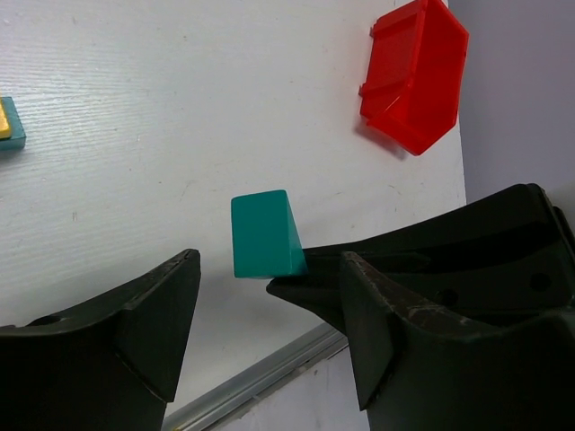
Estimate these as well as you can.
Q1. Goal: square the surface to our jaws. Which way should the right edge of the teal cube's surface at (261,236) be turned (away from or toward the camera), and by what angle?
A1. turn it away from the camera by 15 deg

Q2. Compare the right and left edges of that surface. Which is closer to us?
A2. right

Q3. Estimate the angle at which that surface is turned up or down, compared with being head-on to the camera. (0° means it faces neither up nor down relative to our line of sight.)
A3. up by 2 deg

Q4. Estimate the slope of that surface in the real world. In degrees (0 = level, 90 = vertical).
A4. 54 deg

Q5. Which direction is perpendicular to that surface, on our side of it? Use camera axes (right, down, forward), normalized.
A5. [-0.25, -0.09, -0.96]

